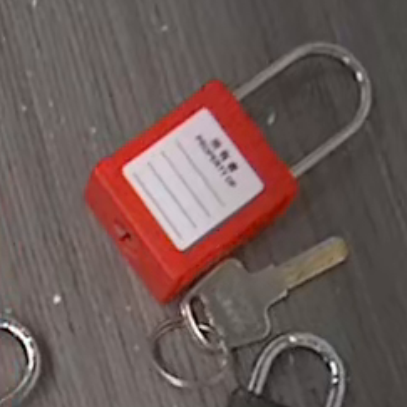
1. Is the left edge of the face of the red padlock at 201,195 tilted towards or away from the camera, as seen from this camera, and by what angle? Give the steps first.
Normal (right, down, forward): (0.23, -0.34, -0.91)
Result: towards by 14°
